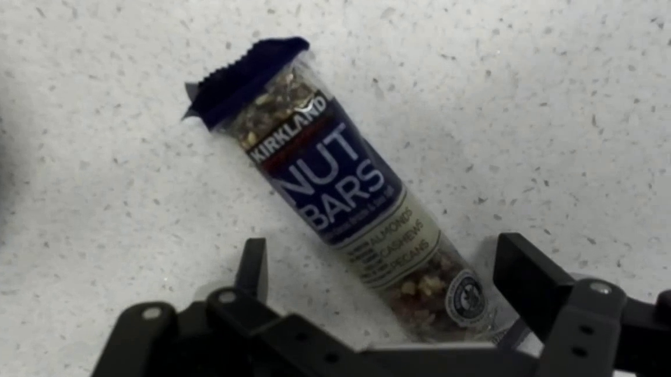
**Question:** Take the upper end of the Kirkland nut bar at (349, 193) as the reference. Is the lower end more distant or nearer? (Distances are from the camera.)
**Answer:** more distant

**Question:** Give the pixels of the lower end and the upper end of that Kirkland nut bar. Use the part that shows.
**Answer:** (478, 344) and (226, 48)

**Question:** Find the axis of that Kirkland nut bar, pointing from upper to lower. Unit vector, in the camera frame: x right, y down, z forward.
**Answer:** [0.62, 0.73, 0.28]

